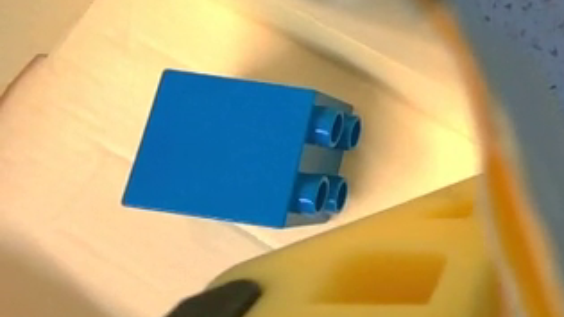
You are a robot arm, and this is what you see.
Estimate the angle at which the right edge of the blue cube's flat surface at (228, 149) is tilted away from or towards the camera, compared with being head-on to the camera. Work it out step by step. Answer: Normal (right, down, forward): (-0.37, -0.05, -0.93)
Result: 25 degrees towards the camera.
